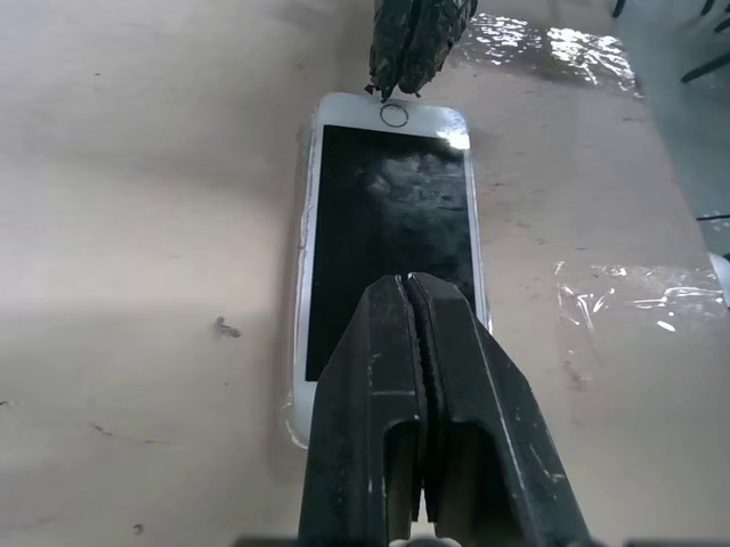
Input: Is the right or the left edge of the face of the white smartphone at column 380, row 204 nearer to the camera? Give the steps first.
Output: Normal (right, down, forward): (0.15, -0.42, -0.90)
Result: left
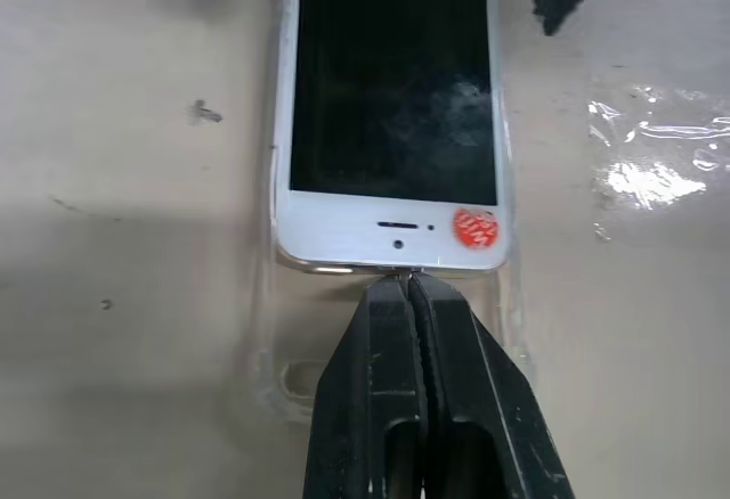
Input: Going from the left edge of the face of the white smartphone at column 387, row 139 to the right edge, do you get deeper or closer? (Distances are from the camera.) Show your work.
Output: Normal (right, down, forward): (0.17, -0.32, -0.93)
Result: deeper
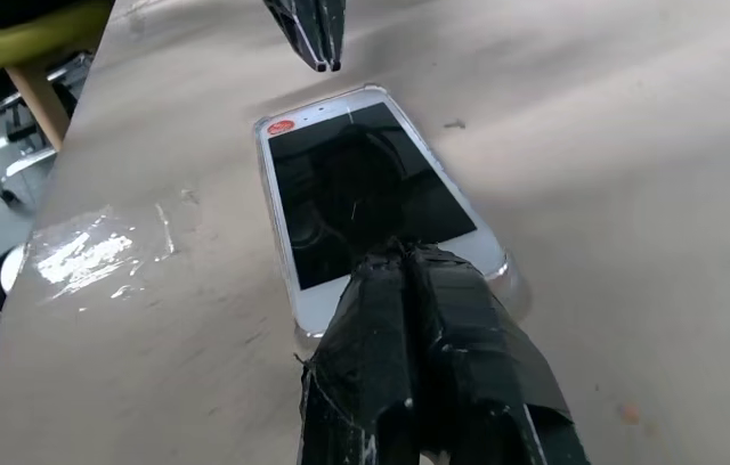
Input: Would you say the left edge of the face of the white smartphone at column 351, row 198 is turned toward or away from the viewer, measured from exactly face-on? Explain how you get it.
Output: Normal (right, down, forward): (-0.17, -0.66, -0.73)
Result: away
